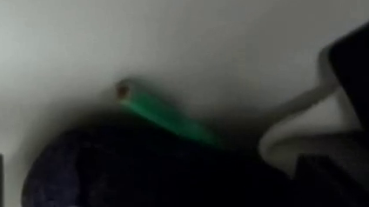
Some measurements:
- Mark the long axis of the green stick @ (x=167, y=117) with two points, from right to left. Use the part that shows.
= (x=221, y=146) and (x=115, y=88)
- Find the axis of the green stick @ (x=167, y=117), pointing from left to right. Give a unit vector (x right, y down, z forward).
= [0.65, 0.39, 0.66]
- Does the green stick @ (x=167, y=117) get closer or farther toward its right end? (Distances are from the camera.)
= farther
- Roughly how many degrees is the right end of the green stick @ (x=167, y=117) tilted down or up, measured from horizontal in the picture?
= 29° down
